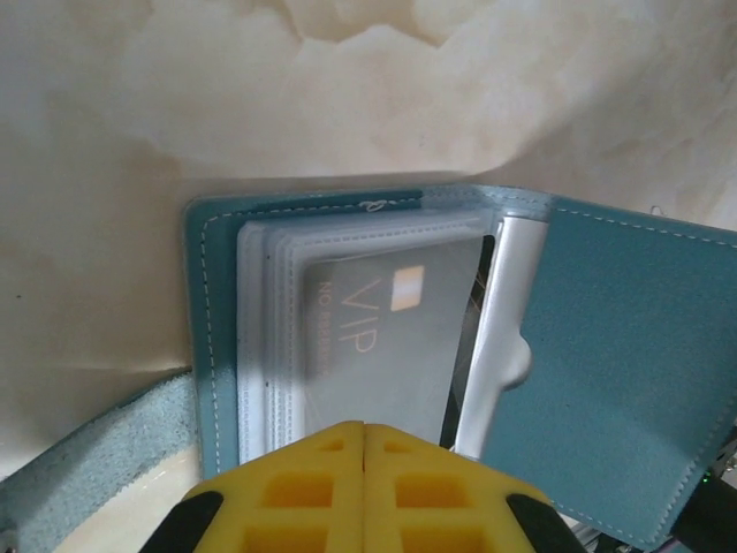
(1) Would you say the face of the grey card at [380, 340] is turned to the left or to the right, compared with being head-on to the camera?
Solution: To the right.
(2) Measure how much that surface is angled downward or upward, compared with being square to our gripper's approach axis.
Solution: Downward by 1 deg.
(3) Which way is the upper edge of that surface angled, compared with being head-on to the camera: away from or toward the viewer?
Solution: Toward the viewer.
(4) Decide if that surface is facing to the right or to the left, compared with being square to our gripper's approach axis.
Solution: To the right.
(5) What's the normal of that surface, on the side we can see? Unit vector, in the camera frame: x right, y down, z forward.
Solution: x=0.52, y=0.39, z=-0.76
